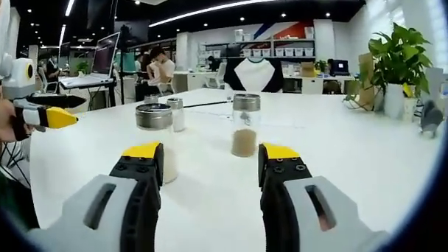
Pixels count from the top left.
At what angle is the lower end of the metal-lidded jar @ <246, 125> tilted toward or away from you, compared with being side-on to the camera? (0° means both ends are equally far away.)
21° away
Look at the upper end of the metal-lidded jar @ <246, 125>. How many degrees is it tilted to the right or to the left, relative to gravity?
1° right
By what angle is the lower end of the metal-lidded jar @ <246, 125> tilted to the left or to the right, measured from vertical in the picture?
4° left
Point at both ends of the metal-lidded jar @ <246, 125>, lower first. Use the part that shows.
<243, 156> and <248, 93>
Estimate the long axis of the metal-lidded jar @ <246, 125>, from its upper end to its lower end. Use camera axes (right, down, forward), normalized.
[-0.02, 0.93, 0.36]
